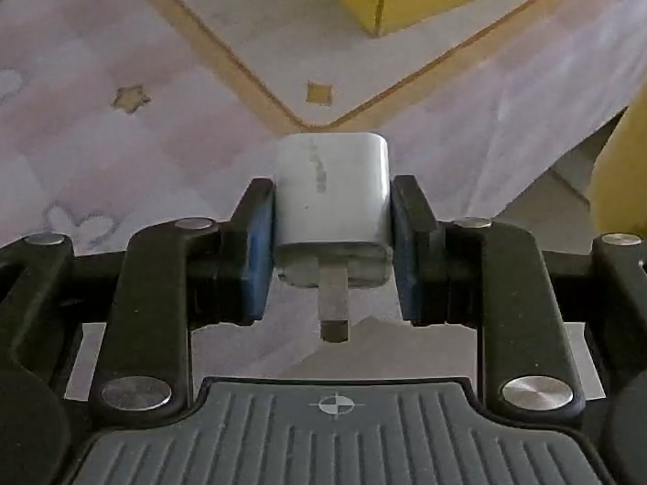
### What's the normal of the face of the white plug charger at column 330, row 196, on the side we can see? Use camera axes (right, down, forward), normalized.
x=-0.08, y=-0.51, z=-0.85

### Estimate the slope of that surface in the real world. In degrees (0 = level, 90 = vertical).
9°

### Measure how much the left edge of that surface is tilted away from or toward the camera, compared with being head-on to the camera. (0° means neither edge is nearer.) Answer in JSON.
{"direction": "away", "degrees": 5}

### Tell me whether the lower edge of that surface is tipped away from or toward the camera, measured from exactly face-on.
Toward

